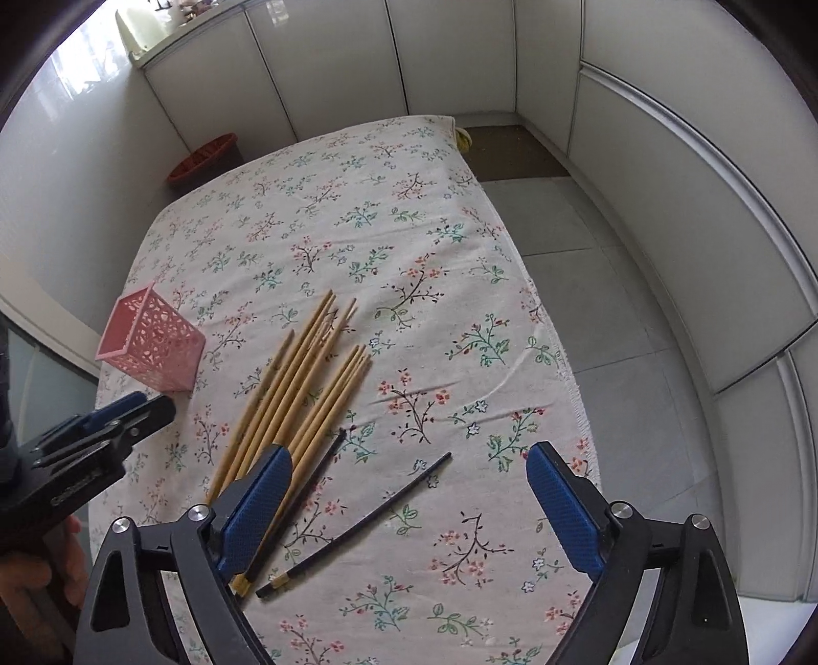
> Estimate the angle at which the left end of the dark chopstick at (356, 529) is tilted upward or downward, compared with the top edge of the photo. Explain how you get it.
Ends: left (257, 595); right (450, 452)
Result: down by 37°
